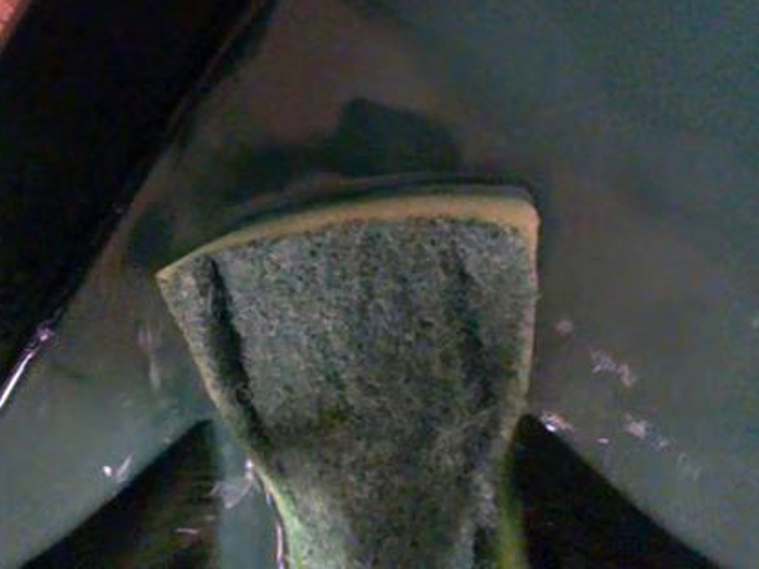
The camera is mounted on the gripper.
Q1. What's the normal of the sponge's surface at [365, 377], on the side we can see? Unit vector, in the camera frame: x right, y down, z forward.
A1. (-0.02, 0.26, -0.96)

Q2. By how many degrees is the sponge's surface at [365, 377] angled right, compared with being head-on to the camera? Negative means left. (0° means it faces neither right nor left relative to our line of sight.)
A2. -3

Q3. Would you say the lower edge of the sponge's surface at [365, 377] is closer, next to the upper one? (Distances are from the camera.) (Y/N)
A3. N

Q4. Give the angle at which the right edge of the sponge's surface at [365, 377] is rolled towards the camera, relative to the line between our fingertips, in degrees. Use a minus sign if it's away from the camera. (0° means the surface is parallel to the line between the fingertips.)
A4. 2

